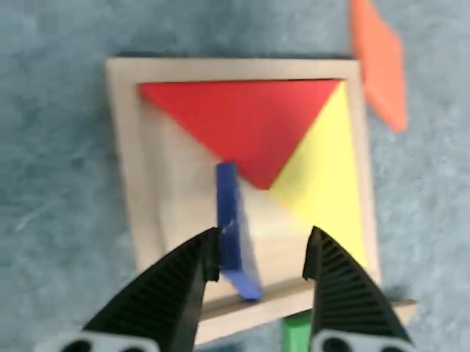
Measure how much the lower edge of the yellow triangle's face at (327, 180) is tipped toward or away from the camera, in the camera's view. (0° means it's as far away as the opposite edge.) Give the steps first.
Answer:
Normal (right, down, forward): x=0.37, y=0.00, z=-0.93
Result: 1 degree away.
